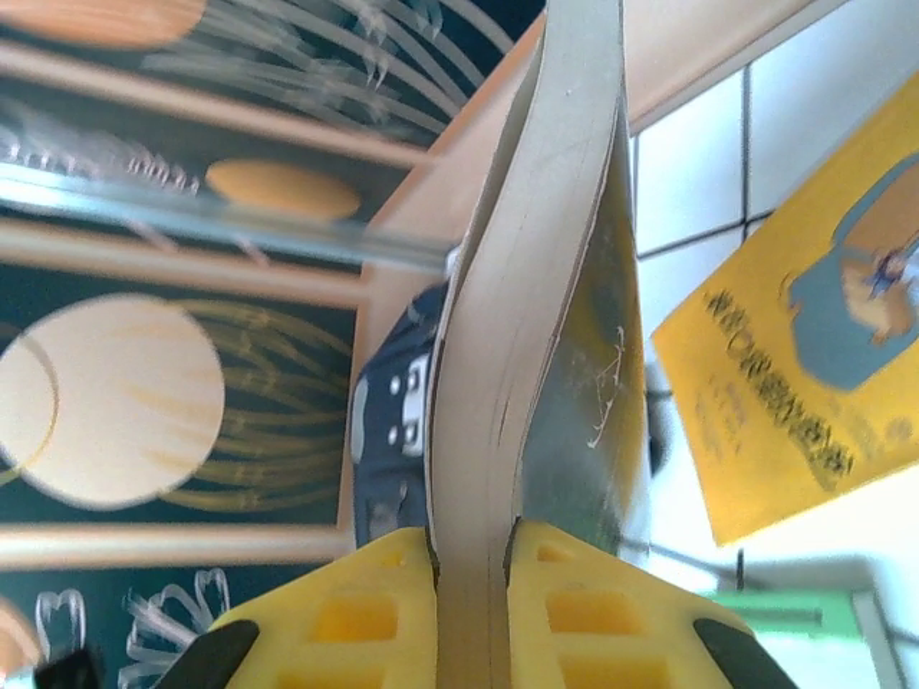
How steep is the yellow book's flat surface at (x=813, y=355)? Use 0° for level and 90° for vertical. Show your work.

Normal (right, down, forward): x=-0.92, y=-0.15, z=-0.37
Up: x=-0.91, y=-0.20, z=-0.37
Result: 3°

